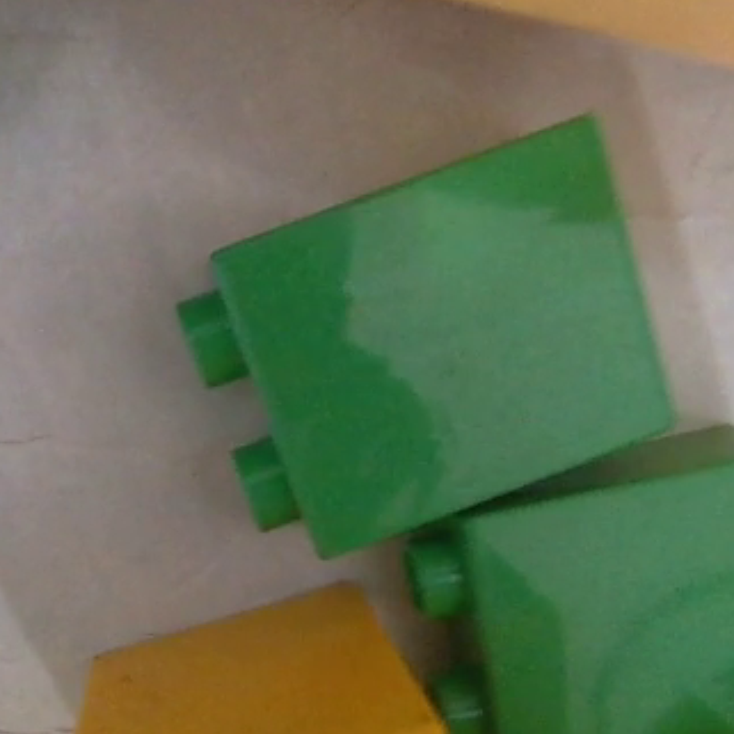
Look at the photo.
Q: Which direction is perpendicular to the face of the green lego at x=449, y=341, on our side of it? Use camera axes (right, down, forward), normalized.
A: (0.19, 0.06, -0.98)
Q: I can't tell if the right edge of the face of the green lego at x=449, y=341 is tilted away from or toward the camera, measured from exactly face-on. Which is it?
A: Away
